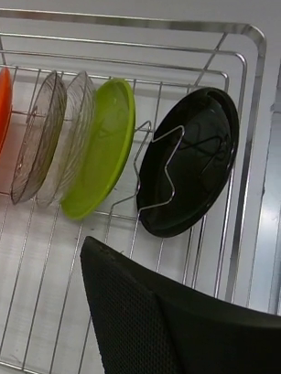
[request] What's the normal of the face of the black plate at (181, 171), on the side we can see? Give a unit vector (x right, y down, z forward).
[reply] (-0.85, -0.26, -0.47)
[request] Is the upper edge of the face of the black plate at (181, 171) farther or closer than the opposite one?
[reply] farther
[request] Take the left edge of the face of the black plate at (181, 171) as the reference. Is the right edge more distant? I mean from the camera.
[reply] nope
